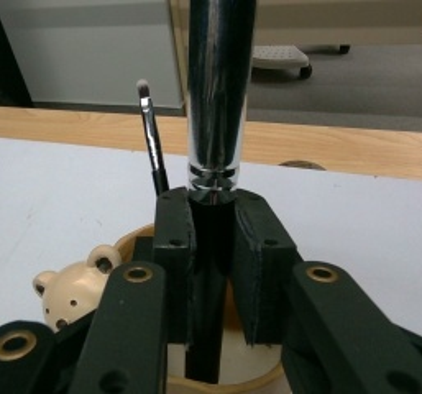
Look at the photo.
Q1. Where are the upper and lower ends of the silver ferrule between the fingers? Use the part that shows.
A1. (224, 0) and (209, 203)

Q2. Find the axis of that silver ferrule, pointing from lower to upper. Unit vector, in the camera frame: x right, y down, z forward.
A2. [0.06, -0.82, -0.57]

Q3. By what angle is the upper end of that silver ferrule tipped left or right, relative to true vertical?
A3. right by 8 deg

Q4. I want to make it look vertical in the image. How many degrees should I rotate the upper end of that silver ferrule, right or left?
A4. turn it left by 4 deg

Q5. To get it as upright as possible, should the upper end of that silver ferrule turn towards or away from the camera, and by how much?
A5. turn it towards the camera by 7 deg

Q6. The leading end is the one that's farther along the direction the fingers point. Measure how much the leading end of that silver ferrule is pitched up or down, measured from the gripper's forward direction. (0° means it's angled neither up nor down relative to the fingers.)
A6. down by 73 deg

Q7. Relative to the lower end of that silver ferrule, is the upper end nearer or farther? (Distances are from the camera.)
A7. nearer

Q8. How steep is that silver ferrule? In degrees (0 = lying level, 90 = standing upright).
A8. 80 deg

